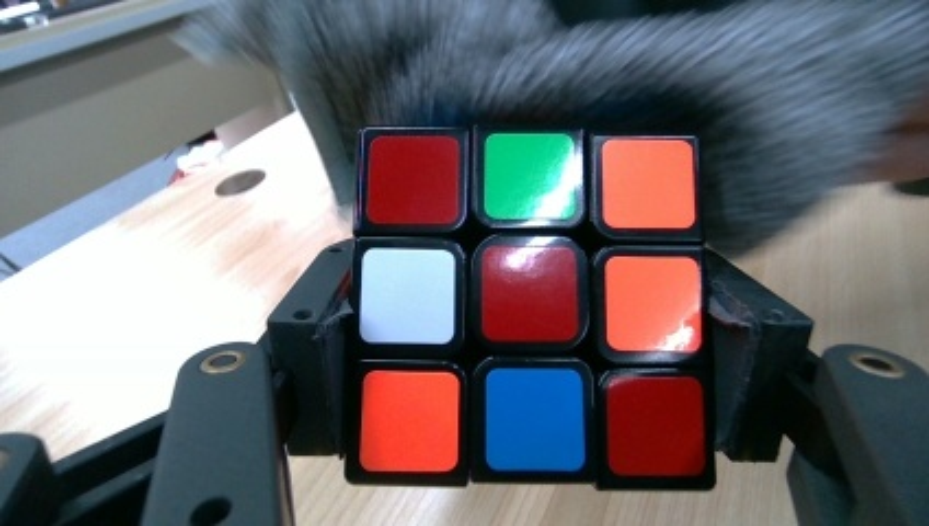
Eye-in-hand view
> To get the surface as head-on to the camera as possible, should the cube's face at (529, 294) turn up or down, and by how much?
turn it 4 degrees down
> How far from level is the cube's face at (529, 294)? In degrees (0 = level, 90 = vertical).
43 degrees
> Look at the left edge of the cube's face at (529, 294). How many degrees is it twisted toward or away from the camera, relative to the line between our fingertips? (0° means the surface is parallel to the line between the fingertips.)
5 degrees away from the camera
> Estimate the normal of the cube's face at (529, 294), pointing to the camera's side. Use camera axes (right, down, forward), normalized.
[-0.09, -0.14, -0.99]
